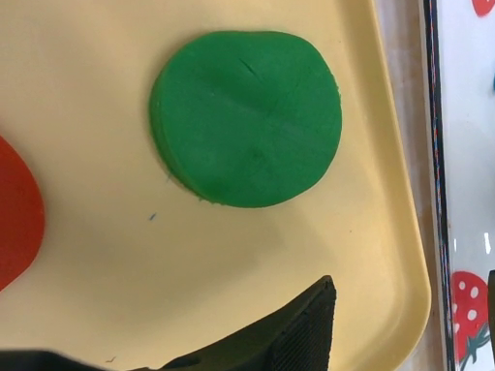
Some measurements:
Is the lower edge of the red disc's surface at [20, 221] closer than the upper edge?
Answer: no
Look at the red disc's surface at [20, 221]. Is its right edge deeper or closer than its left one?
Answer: deeper
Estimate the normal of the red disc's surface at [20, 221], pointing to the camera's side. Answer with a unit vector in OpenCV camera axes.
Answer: [0.48, 0.20, -0.85]
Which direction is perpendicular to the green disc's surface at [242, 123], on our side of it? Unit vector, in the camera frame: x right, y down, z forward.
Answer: [0.40, 0.20, -0.90]
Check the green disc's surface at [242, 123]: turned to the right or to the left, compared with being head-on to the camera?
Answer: to the right
